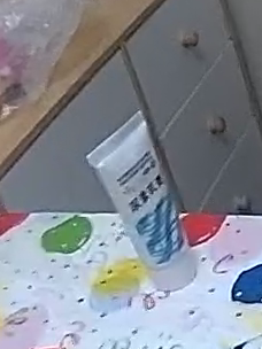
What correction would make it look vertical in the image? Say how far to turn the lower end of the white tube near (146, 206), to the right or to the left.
turn it 23° left
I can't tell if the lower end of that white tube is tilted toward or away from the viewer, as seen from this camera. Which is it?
away
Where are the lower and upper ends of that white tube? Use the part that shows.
(181, 287) and (111, 125)
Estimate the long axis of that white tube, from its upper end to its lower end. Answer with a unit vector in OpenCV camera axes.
(0.36, 0.84, 0.41)
